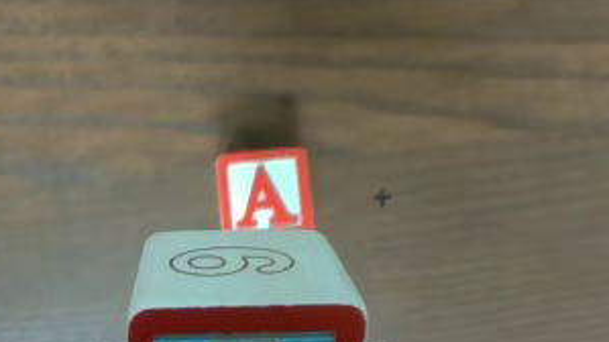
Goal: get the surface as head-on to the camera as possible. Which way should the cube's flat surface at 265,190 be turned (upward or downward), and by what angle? turn it downward by 2 deg
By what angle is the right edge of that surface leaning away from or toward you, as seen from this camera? away from me by 2 deg
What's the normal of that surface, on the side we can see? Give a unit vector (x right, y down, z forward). x=0.09, y=-0.06, z=-0.99
